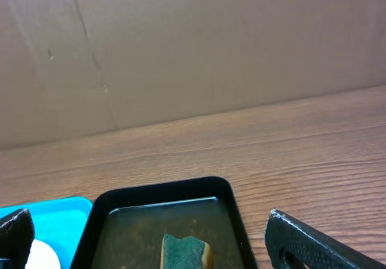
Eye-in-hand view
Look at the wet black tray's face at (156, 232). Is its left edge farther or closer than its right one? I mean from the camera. Farther
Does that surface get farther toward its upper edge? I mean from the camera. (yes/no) Yes
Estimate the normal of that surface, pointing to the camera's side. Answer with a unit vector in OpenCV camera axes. x=-0.14, y=-0.87, z=-0.46
